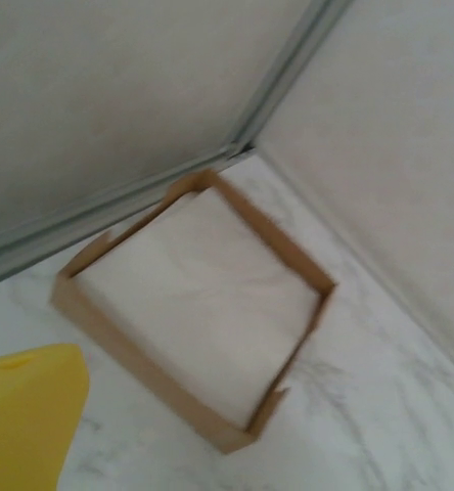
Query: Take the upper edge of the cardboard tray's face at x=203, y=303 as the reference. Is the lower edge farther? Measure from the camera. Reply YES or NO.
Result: NO
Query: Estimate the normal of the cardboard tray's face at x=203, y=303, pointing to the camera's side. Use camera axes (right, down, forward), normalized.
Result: (0.43, -0.50, -0.75)
